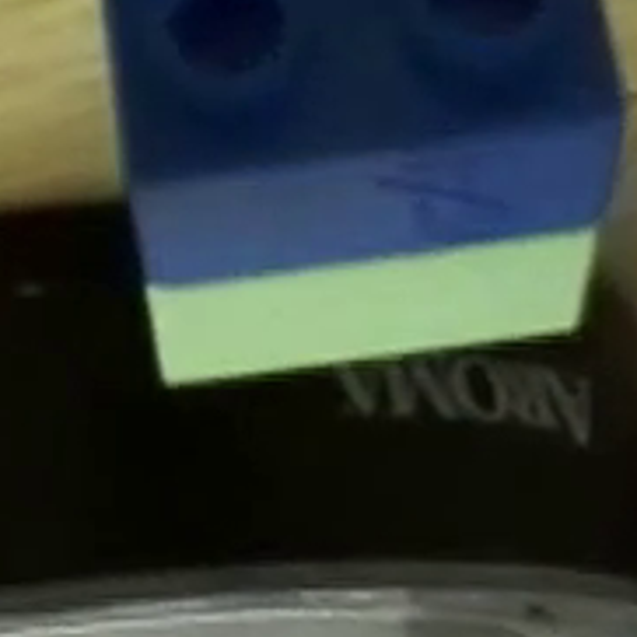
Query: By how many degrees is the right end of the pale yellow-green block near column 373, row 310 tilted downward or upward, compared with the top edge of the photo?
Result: 8° upward.
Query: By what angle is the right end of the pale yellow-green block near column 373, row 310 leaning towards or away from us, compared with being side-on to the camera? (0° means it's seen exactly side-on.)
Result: 5° away from us.
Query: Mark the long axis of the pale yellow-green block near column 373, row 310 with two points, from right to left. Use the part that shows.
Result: column 600, row 279 and column 152, row 341
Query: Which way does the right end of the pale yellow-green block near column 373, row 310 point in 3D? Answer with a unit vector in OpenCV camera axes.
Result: (0.99, -0.14, 0.06)
